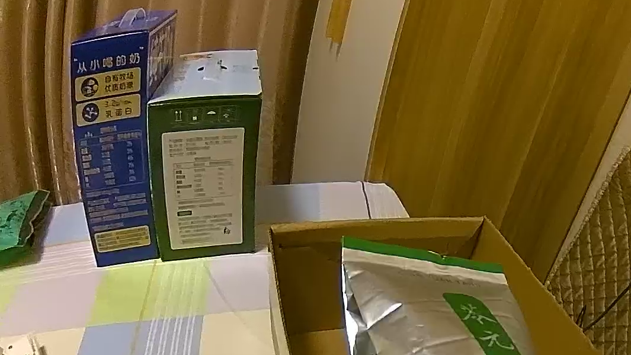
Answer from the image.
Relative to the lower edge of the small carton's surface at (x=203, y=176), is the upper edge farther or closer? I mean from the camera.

closer

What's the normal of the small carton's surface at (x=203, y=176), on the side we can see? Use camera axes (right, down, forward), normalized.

x=0.15, y=0.45, z=-0.88

